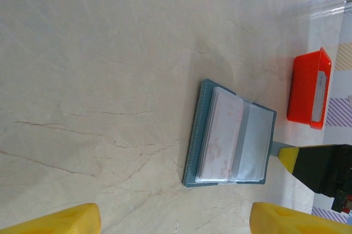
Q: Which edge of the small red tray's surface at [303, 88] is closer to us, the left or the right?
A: The right edge.
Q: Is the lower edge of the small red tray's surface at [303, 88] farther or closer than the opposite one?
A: Closer.
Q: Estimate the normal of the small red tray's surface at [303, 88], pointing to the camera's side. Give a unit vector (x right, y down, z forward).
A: (-0.84, -0.11, -0.53)
